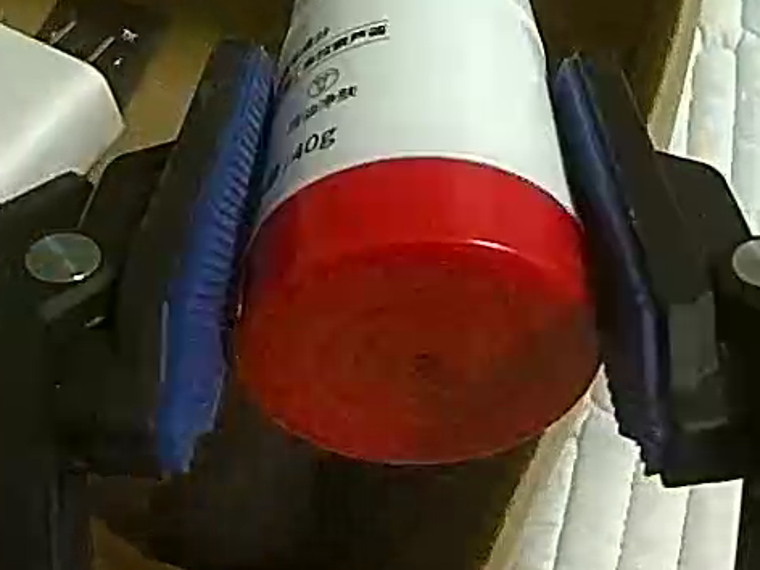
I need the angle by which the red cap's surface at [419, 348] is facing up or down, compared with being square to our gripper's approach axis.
6° down

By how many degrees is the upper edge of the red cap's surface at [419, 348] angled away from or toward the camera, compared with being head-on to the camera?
52° toward the camera

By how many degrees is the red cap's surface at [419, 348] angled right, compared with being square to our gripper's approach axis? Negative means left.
0

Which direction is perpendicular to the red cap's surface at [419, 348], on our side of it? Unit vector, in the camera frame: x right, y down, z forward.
(-0.02, 0.74, -0.67)

